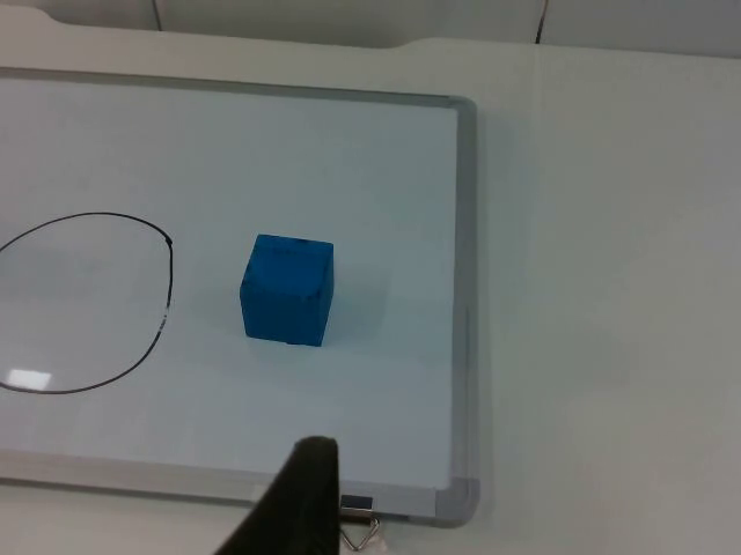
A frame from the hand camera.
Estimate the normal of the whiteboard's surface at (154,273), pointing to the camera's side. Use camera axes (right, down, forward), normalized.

[0.00, -0.66, -0.75]

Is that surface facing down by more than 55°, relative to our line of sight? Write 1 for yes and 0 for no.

0

